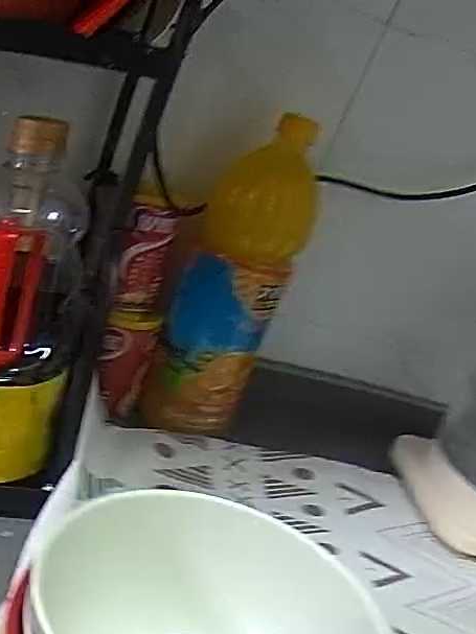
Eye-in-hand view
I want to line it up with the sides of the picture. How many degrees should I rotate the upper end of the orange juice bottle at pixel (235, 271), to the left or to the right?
Turn it to the left by 22°
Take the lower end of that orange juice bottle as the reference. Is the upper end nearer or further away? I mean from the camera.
Nearer
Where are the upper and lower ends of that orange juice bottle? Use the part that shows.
(303, 116) and (173, 431)
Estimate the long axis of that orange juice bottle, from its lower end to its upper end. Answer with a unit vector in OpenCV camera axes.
[0.35, -0.90, -0.27]
